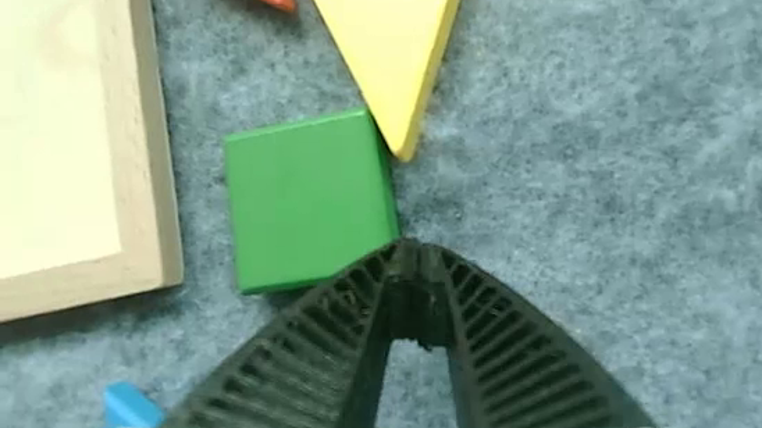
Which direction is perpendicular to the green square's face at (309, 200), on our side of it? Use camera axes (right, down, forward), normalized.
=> x=-0.31, y=-0.05, z=-0.95
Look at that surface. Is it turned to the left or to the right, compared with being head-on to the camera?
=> to the left
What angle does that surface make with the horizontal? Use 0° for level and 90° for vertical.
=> 2 deg
